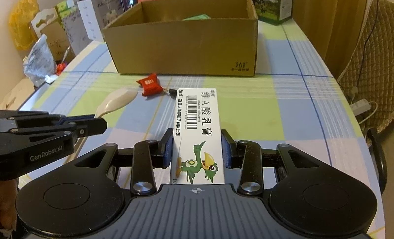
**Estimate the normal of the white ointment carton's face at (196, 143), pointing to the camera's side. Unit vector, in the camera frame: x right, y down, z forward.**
(-0.01, -0.59, -0.81)

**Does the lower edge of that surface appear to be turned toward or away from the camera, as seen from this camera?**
Toward.

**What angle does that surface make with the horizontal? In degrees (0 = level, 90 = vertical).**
7°.

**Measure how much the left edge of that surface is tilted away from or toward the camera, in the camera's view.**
1° away.

